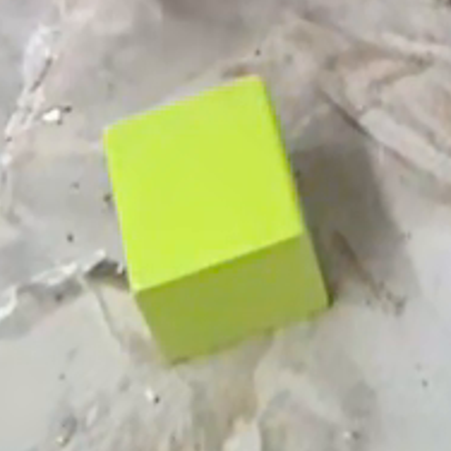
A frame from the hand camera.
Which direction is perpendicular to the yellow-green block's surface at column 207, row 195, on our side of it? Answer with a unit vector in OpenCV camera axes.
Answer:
[-0.19, -0.43, -0.88]
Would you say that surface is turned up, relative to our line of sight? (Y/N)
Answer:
Y
